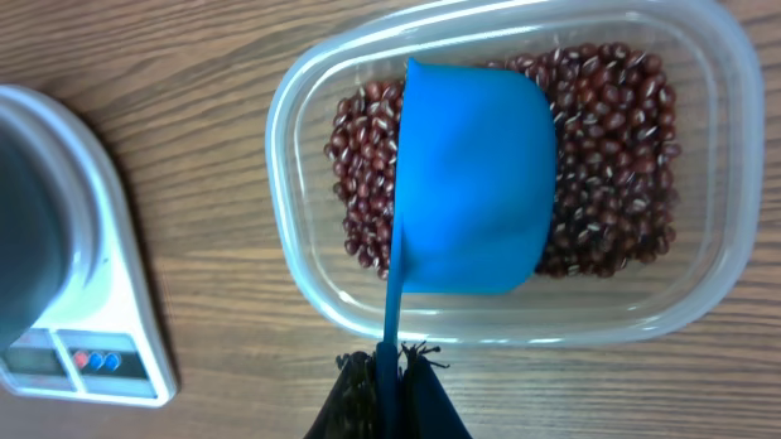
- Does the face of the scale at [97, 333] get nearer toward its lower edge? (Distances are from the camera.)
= no
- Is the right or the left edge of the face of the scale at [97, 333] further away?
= the left edge
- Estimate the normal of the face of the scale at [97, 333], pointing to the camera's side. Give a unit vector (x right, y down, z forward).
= (-0.24, 0.32, -0.92)
